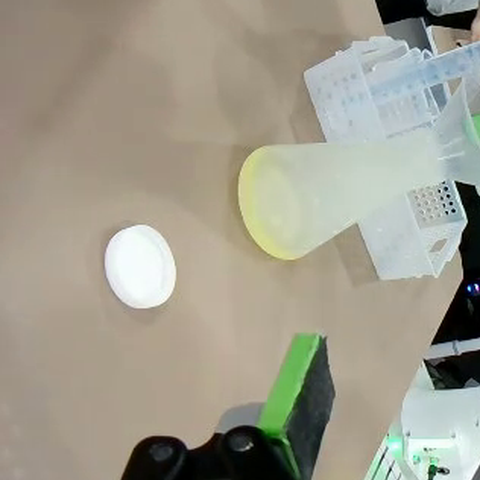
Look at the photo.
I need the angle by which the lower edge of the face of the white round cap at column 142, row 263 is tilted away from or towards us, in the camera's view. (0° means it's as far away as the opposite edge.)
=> 13 degrees towards us.
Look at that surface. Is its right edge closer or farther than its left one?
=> Farther.
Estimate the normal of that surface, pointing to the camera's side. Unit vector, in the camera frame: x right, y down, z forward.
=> [0.74, -0.20, -0.64]
